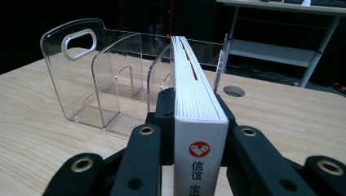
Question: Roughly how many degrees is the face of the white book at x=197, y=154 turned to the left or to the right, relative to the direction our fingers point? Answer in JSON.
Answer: {"direction": "none", "degrees": 0}

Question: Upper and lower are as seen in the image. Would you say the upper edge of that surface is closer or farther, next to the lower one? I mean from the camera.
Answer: closer

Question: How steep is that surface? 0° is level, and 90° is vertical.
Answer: 78 degrees

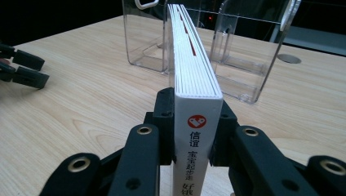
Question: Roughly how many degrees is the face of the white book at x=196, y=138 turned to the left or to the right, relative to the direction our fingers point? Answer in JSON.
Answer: {"direction": "right", "degrees": 1}

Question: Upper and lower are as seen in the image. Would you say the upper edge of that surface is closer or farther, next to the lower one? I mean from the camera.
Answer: closer

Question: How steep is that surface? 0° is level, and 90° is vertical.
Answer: 82 degrees

